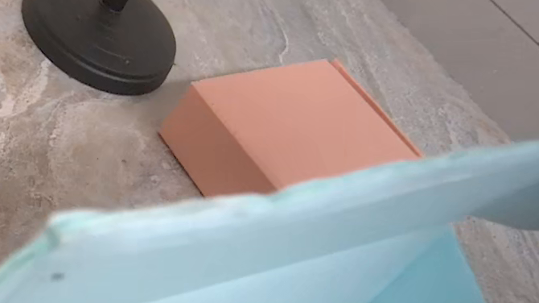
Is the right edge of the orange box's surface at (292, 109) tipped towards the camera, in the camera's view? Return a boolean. false
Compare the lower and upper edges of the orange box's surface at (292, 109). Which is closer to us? the lower edge
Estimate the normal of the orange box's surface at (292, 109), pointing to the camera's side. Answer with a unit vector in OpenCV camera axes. [0.60, -0.63, -0.48]
